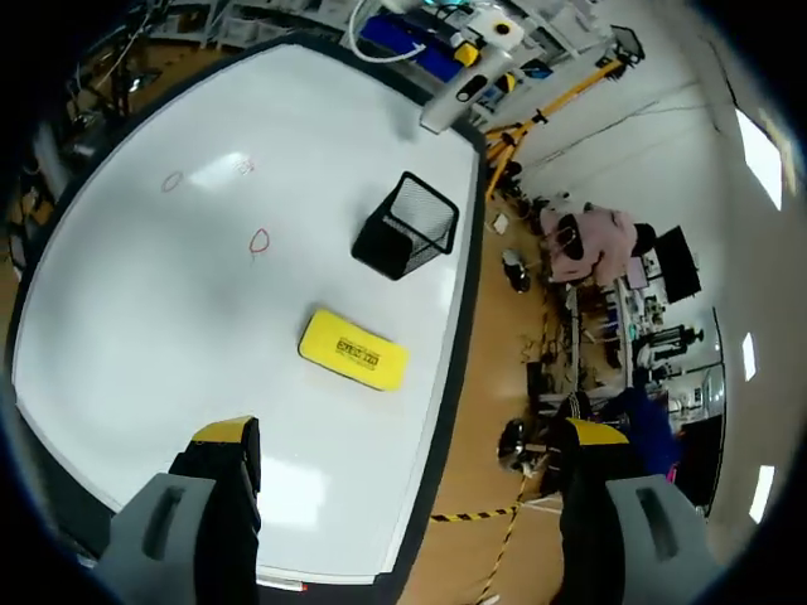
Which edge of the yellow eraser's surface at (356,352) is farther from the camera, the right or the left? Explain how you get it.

Normal (right, down, forward): [0.51, -0.25, -0.82]
Result: the right edge

